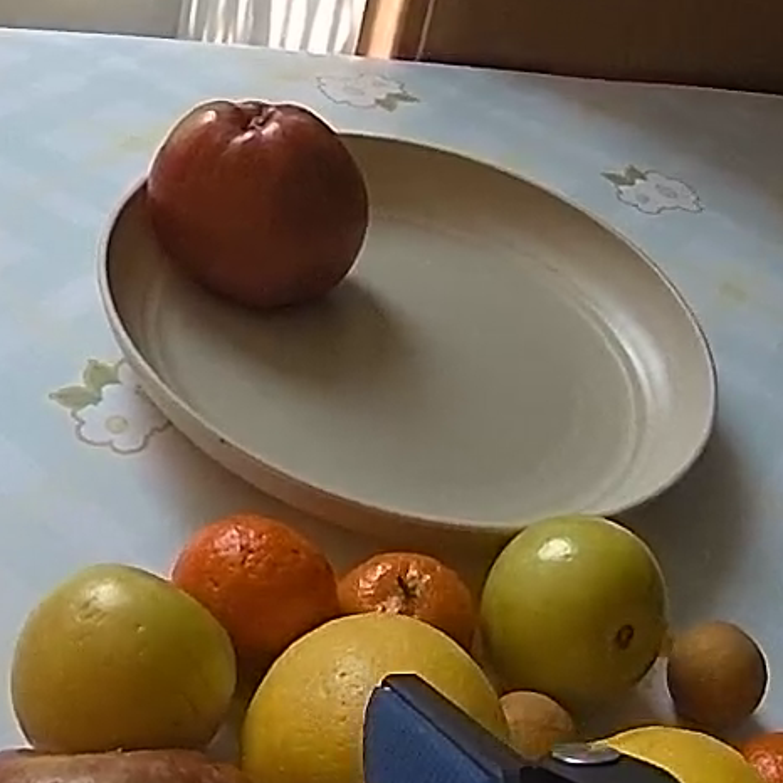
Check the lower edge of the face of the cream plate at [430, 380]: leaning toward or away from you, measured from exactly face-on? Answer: toward me
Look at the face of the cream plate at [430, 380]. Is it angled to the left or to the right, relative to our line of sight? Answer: to the right
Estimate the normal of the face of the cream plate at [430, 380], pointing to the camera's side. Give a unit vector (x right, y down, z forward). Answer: x=0.24, y=-0.74, z=-0.63
